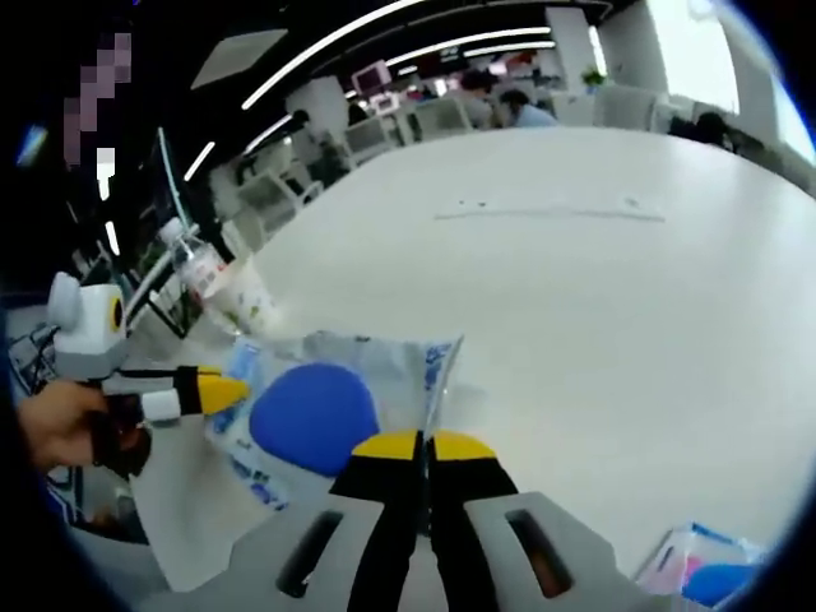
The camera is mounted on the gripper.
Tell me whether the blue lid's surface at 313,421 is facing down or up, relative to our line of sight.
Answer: up
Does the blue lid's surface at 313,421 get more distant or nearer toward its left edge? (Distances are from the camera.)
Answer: more distant
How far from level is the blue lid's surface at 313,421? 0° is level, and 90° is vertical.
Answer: 3°
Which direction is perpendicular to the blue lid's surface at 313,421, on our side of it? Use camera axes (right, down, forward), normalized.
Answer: x=-0.36, y=-0.65, z=-0.67
